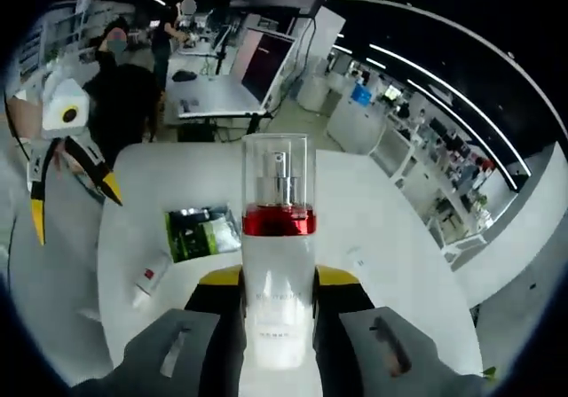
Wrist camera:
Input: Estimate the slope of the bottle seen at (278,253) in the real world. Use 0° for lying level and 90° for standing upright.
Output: 42 degrees
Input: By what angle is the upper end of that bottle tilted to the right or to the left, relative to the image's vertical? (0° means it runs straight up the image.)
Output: left by 1 degree
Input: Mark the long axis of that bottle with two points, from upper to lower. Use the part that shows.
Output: (277,133) and (279,369)
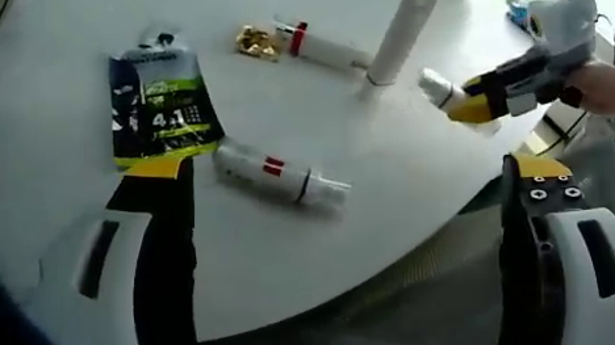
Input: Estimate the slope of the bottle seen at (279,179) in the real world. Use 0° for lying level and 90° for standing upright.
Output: 0 degrees
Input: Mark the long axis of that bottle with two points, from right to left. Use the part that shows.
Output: (347,200) and (214,151)
